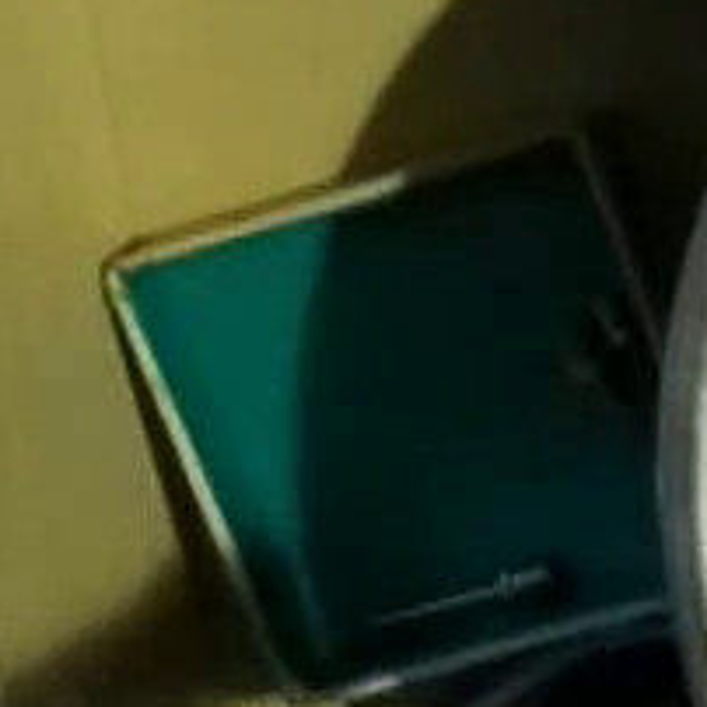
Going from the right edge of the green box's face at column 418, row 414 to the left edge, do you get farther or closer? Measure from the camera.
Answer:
Farther
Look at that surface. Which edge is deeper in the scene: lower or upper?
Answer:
Lower
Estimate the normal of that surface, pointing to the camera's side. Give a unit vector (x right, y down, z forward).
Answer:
[-0.16, 0.31, -0.94]
